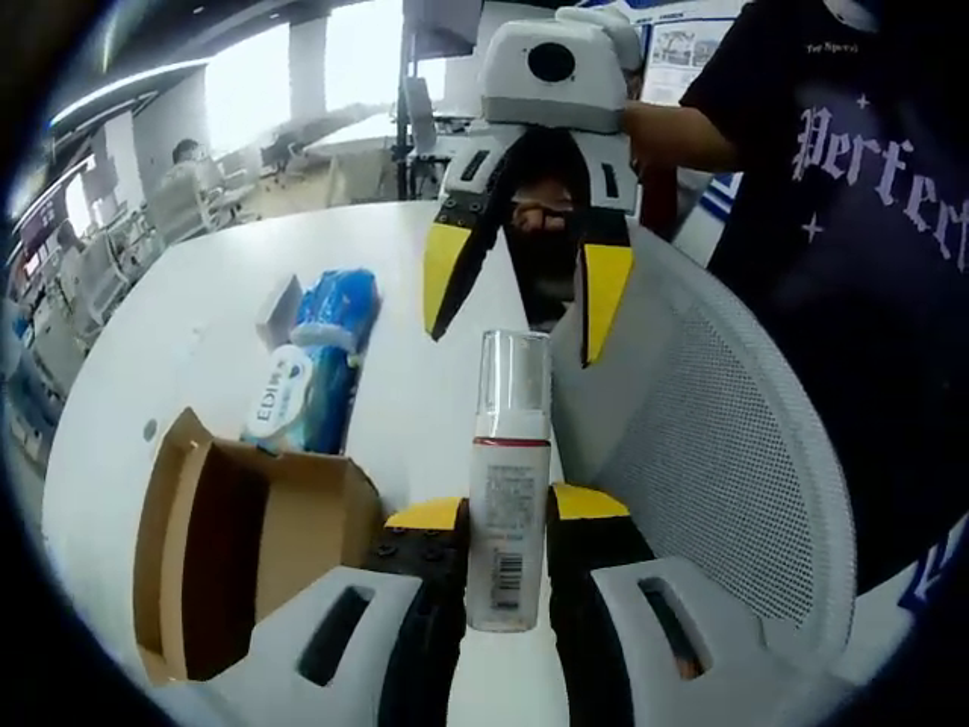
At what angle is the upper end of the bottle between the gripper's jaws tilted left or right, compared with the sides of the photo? 3° right
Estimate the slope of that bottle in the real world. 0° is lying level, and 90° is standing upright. 26°
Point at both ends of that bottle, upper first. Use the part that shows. [516, 332] and [498, 631]
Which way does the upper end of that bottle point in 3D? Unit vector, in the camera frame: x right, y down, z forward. x=0.07, y=-0.96, z=0.26
